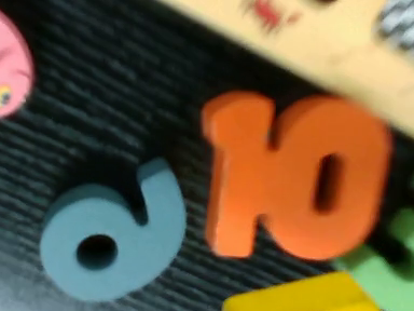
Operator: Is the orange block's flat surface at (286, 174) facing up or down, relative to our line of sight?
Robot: Down.
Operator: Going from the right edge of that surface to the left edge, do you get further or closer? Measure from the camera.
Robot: Closer.
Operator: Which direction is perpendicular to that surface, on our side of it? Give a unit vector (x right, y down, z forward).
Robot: x=0.24, y=0.29, z=-0.93
